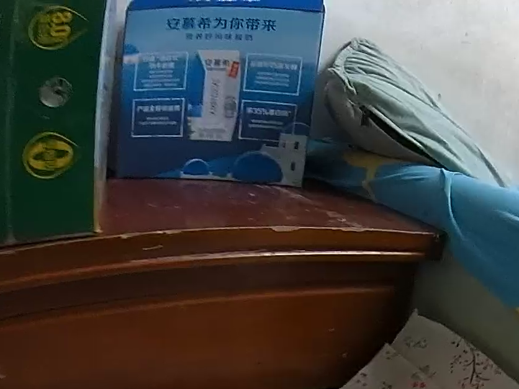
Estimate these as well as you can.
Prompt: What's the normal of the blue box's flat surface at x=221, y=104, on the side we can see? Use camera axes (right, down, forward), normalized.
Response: [-0.06, 0.13, -0.99]

